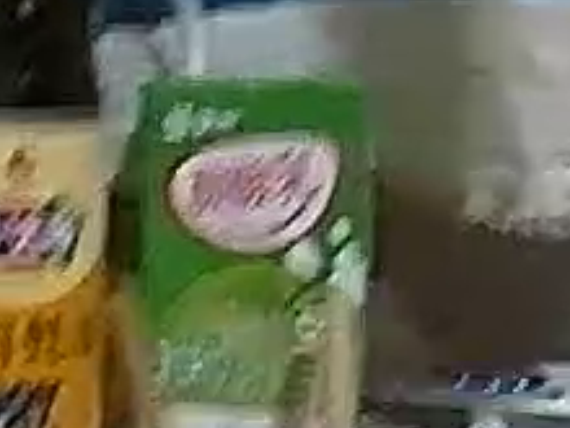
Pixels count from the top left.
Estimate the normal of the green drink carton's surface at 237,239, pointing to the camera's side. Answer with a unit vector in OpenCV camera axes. [-0.01, 0.09, -1.00]
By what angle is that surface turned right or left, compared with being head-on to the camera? left by 2°
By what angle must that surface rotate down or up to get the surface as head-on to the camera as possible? turn it up by 6°
